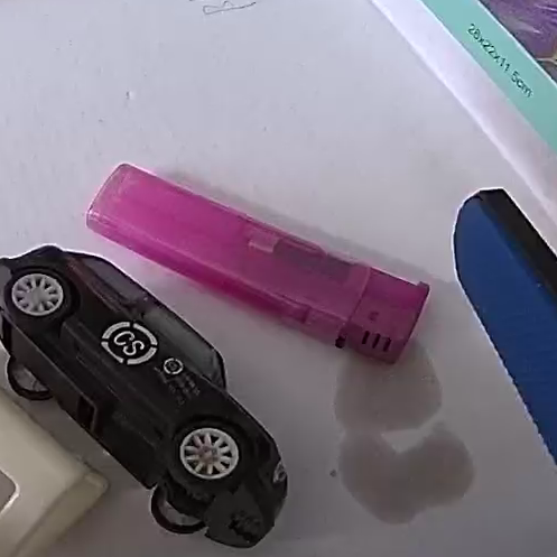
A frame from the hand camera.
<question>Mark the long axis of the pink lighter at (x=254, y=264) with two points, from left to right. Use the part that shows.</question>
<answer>(x=98, y=187) and (x=413, y=332)</answer>
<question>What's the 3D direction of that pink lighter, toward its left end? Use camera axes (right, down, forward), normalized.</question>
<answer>(-0.89, -0.42, 0.14)</answer>
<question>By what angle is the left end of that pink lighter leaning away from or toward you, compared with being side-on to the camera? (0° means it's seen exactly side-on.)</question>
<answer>away from me by 11°</answer>
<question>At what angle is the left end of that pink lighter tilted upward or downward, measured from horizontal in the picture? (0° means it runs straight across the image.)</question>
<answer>upward by 25°</answer>
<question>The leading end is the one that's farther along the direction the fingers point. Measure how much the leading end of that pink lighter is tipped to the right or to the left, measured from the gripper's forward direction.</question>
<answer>to the left by 61°</answer>
